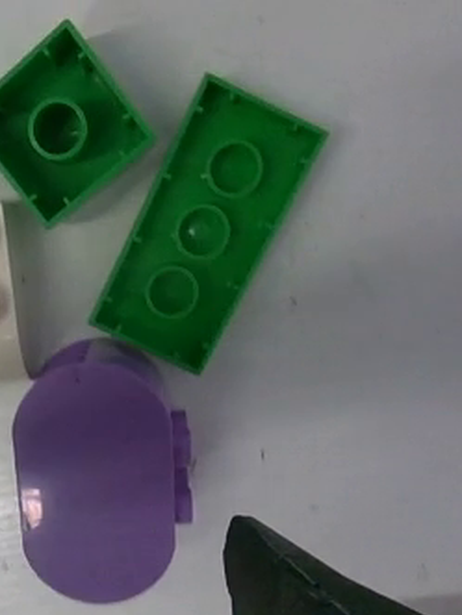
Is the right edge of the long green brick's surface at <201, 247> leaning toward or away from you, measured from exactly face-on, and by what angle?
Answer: 1° away.
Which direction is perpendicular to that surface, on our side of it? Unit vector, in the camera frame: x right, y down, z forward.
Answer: [0.06, 0.11, -0.99]
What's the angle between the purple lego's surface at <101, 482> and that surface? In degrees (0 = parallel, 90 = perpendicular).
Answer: 3°.
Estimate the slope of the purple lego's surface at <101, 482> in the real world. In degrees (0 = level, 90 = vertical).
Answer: 2°.
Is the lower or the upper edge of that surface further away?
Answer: Lower.
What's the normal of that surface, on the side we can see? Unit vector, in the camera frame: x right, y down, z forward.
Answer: [0.11, 0.10, -0.99]
